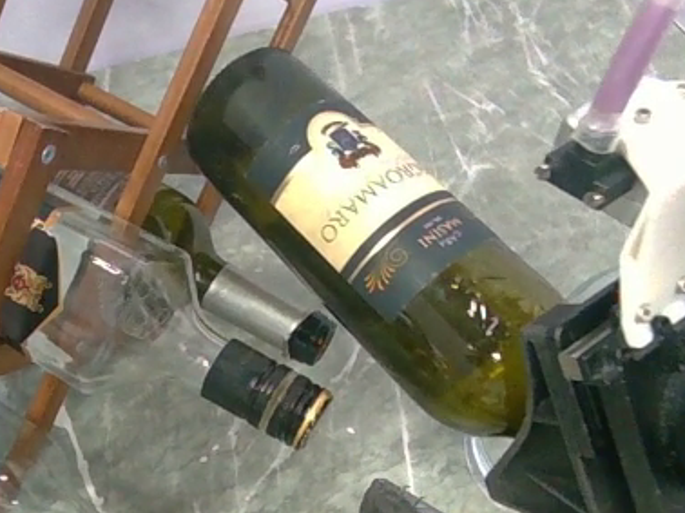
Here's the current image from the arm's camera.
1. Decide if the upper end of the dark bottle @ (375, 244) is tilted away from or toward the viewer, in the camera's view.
Away from the viewer
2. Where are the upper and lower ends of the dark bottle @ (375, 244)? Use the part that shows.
(220, 74) and (533, 418)
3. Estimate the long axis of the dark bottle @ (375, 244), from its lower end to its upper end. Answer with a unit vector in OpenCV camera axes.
x=-0.63, y=-0.71, z=0.30
